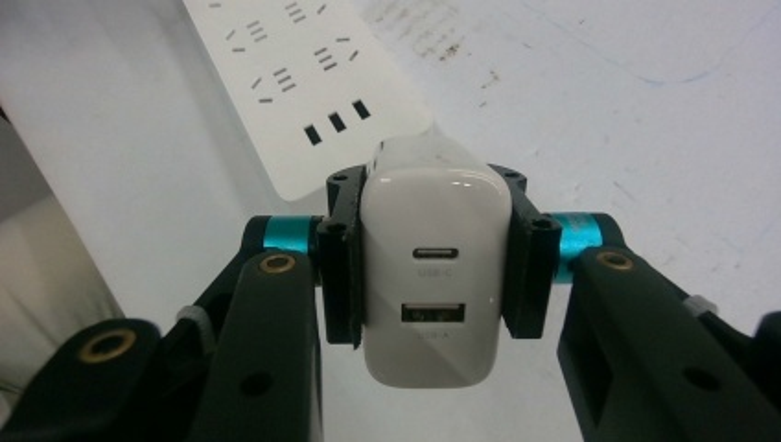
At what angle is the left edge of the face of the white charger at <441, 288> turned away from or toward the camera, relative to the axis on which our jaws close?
3° away from the camera
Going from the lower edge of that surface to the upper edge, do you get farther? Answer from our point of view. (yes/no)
No
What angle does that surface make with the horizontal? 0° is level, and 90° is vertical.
38°
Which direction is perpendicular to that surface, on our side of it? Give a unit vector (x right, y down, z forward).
(-0.04, 0.30, -0.95)
